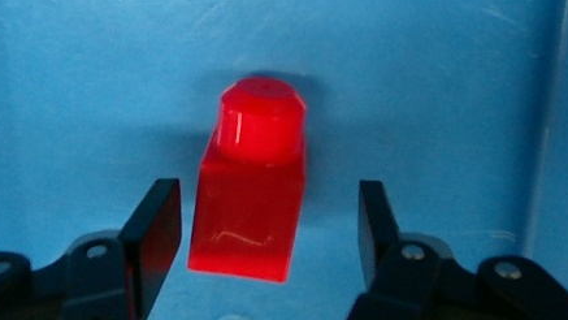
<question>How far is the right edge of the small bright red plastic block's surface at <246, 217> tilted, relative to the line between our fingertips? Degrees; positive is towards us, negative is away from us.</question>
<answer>-1</answer>
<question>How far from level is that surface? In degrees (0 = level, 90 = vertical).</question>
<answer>8 deg.</answer>
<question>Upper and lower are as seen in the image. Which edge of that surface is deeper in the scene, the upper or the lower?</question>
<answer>Lower.</answer>
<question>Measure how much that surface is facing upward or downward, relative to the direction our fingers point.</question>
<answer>Down by 1 deg.</answer>
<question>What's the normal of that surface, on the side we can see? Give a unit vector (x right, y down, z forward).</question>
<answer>x=-0.01, y=0.34, z=-0.94</answer>
